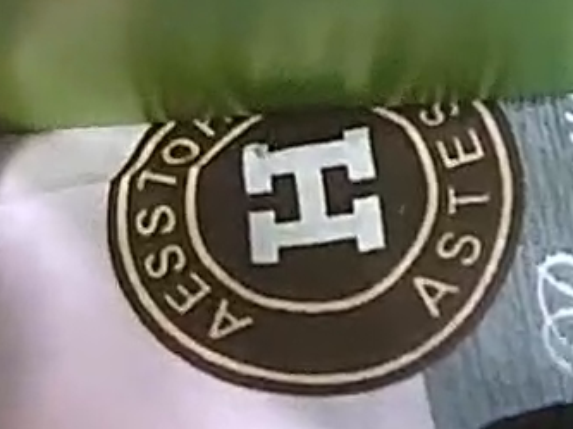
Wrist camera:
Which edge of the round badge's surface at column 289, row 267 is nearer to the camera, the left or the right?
Right
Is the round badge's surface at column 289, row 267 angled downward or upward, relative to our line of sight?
Up
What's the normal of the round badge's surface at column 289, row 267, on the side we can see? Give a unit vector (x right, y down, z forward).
[-0.17, -0.42, -0.89]
